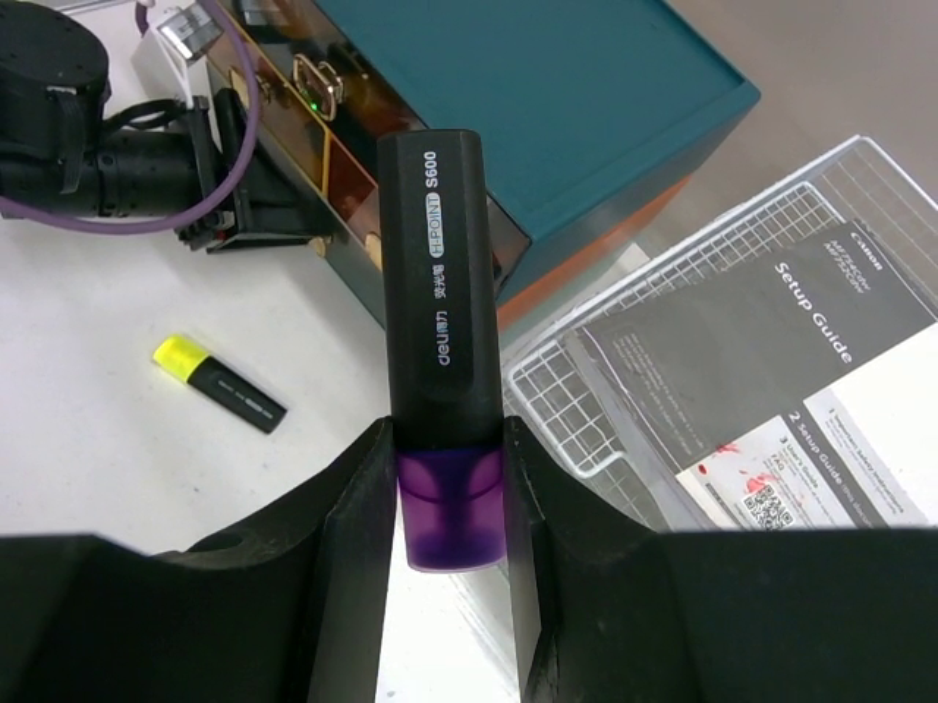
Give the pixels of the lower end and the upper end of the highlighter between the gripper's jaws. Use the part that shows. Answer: (458,571) and (425,130)
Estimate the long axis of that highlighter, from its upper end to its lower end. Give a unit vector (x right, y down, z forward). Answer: (0.07, 1.00, 0.02)
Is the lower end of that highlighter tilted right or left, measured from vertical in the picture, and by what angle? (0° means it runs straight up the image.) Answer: Right by 4 deg
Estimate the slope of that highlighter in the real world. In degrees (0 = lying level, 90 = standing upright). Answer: 23 deg
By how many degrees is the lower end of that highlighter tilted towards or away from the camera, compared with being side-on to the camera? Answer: Away by 1 deg
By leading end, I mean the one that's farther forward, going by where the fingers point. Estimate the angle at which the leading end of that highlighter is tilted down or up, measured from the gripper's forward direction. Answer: Up by 41 deg
